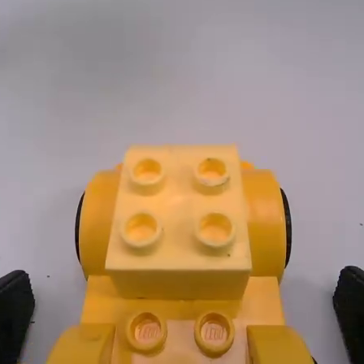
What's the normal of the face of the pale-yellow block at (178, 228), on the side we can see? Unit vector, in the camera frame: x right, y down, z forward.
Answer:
[-0.03, -0.57, -0.82]
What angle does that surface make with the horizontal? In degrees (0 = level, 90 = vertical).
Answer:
3°.
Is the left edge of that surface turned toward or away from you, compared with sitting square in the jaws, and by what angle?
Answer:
Away by 1°.
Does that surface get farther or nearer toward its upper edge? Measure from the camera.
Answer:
Farther.
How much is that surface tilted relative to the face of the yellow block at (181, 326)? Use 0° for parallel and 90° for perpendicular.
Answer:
6°.
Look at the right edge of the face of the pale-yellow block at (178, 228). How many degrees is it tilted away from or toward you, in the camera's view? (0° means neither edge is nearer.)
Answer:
Toward by 2°.
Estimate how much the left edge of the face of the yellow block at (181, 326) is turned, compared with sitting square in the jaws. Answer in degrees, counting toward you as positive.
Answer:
-1
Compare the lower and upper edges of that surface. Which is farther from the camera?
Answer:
Upper.
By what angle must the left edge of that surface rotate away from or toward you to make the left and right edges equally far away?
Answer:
Turn it toward me by 1°.
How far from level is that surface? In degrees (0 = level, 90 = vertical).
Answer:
3°.
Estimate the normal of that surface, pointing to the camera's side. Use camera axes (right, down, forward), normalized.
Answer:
[-0.02, -0.65, -0.76]
